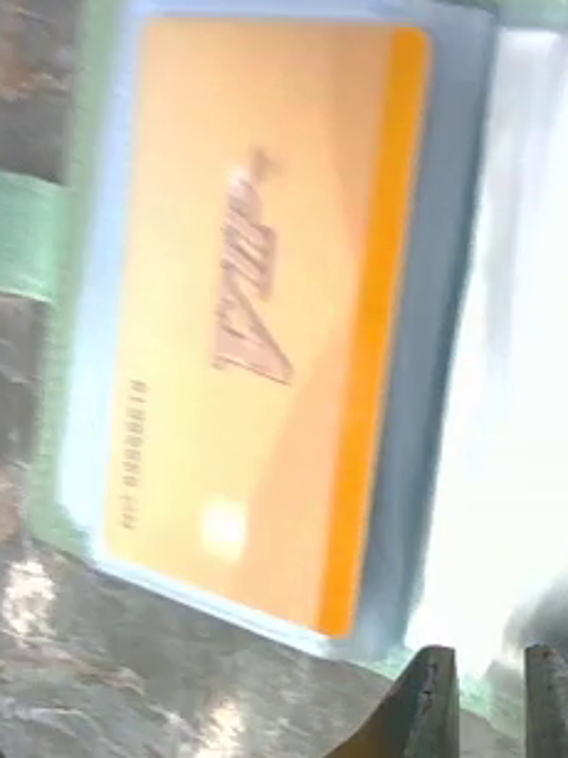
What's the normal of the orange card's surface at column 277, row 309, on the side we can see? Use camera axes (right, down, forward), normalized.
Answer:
x=-0.64, y=0.02, z=-0.77
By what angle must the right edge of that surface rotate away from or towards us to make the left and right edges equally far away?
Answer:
Turn it away from us by 40 deg.
